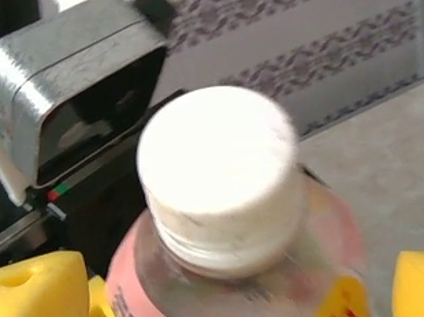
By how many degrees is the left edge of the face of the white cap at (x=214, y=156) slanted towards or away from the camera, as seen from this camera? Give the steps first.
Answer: Normal (right, down, forward): (-0.10, -0.48, -0.87)
Result: away by 7 degrees
